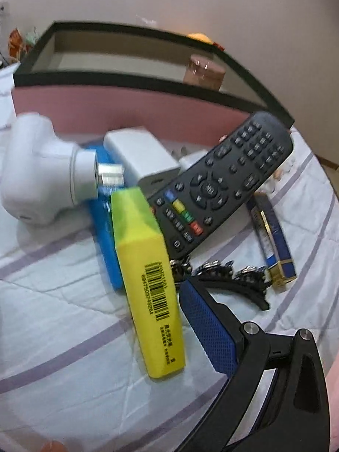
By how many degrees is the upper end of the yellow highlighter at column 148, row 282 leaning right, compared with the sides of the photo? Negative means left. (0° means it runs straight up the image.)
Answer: -12
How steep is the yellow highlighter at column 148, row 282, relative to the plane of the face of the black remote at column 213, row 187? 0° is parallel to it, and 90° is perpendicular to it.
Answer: 2 degrees
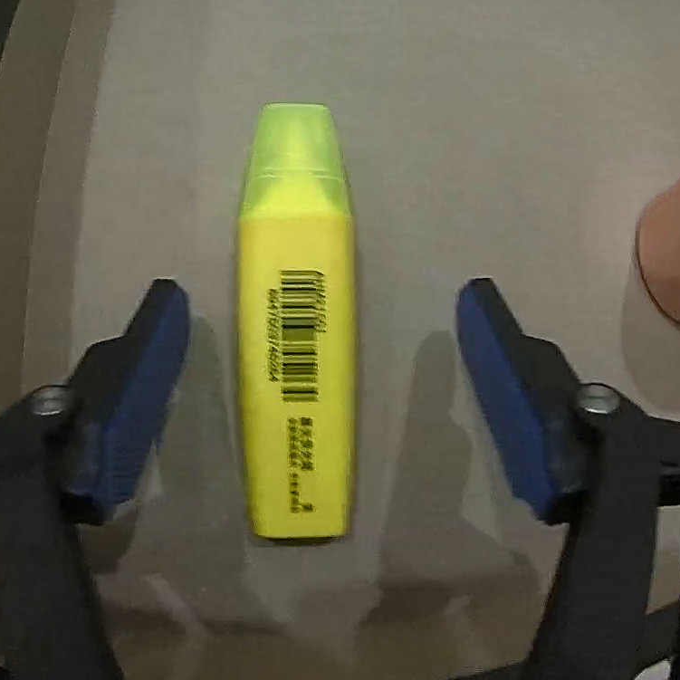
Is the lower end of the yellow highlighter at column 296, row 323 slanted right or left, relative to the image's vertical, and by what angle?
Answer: 0 degrees
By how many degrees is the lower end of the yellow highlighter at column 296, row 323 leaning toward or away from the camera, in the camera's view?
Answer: toward the camera by 6 degrees
